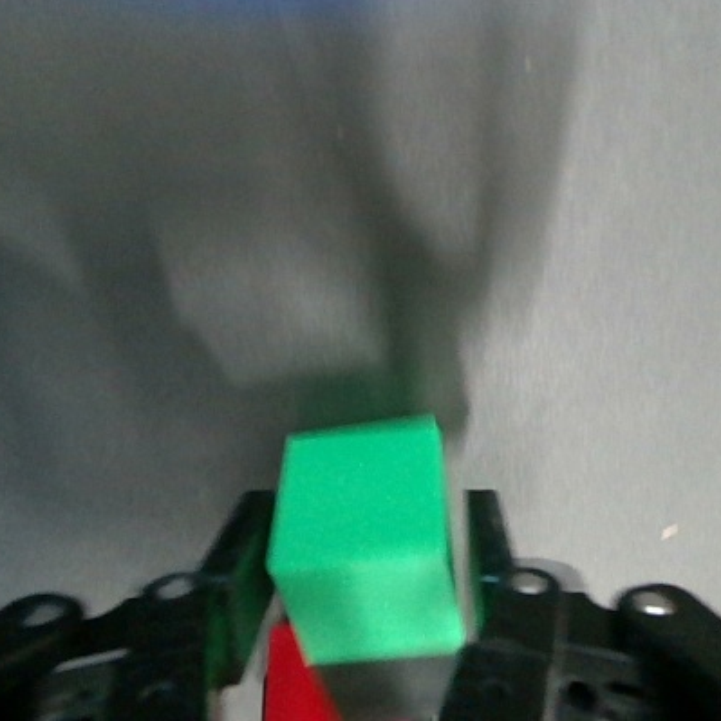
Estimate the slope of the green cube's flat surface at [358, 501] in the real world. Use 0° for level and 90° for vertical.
89 deg.
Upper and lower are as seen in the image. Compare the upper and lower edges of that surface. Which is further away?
The upper edge.
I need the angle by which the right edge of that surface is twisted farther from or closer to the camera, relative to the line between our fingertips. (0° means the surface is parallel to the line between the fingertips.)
Closer to the camera by 6 deg.
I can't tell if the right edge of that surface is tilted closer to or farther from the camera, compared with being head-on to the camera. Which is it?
Closer to the camera.
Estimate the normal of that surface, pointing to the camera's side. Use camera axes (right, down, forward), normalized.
(-0.18, -0.75, -0.64)
